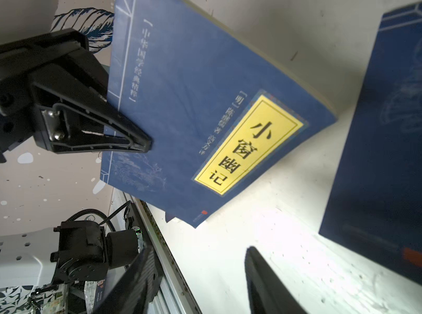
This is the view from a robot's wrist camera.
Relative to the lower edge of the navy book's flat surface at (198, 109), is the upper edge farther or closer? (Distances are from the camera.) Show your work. Normal (right, down, forward): [-0.23, 0.66, -0.71]
Result: Closer
